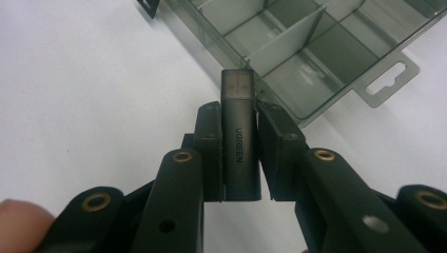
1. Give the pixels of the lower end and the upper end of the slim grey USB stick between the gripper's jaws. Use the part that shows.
(243, 200) and (236, 69)
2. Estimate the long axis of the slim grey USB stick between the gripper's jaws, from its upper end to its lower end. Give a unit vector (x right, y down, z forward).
[0.02, 0.95, -0.31]
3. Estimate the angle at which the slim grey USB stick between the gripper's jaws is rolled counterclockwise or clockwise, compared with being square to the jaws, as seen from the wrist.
counterclockwise by 2°
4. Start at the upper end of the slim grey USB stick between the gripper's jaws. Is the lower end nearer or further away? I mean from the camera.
nearer
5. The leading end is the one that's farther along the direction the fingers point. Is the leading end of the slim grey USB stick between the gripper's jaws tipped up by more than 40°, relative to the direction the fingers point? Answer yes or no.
yes
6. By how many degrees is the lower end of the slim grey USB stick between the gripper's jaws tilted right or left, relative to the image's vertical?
right by 3°
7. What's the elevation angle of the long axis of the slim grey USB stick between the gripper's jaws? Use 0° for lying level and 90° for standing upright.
1°
